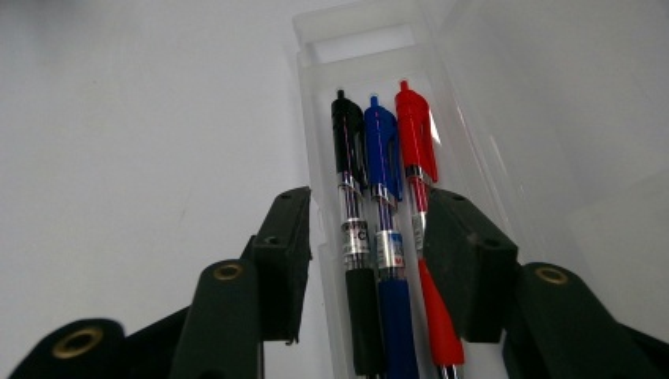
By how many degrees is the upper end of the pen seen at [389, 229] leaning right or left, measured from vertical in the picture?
5° left
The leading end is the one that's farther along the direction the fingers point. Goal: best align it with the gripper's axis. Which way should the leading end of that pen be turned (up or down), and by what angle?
turn it 45° down
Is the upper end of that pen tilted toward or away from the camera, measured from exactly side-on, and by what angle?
23° away
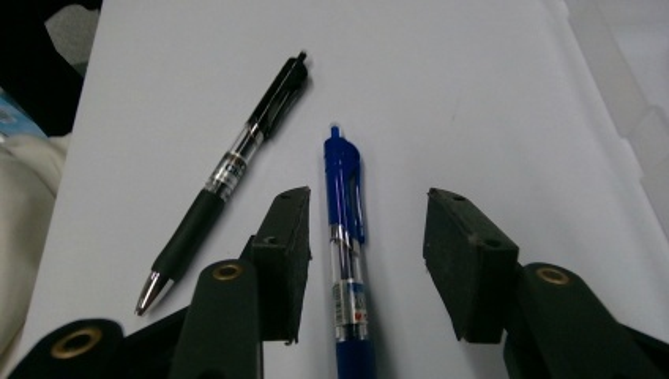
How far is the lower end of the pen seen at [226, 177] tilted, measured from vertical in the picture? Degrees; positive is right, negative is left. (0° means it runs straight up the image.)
-33
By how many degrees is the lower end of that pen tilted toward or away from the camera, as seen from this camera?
21° toward
